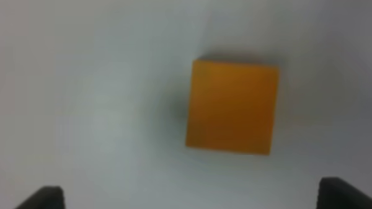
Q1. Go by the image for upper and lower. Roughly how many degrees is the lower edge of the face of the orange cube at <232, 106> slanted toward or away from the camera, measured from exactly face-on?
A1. Away by 5°.

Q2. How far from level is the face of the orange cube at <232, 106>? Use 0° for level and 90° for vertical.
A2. 1°.

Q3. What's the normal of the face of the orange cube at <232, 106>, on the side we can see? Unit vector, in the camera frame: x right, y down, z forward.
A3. (-0.07, 0.08, -0.99)

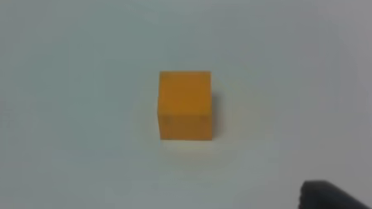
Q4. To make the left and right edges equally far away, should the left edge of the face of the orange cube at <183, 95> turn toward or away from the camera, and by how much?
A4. Turn it toward the camera by 2°.

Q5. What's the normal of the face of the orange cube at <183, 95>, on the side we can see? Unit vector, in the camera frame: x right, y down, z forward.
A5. (-0.02, -0.58, -0.81)

